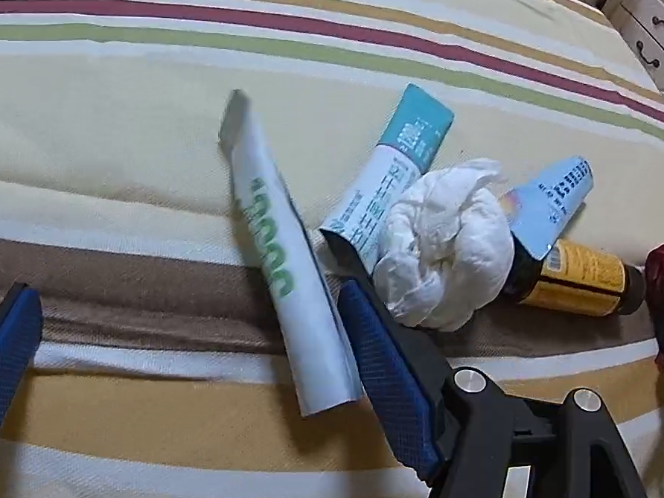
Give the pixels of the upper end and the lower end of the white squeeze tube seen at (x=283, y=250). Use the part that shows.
(x=224, y=95) and (x=337, y=406)

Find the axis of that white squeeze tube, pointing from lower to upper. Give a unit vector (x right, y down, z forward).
x=-0.37, y=-0.85, z=0.39

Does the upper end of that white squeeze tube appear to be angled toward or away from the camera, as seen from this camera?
Away.

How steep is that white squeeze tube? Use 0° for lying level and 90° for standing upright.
5 degrees.

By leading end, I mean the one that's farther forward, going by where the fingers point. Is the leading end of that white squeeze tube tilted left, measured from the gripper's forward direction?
Yep.

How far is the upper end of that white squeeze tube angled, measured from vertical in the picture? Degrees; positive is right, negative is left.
-20

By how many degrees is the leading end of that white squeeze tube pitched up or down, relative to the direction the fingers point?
36 degrees up.

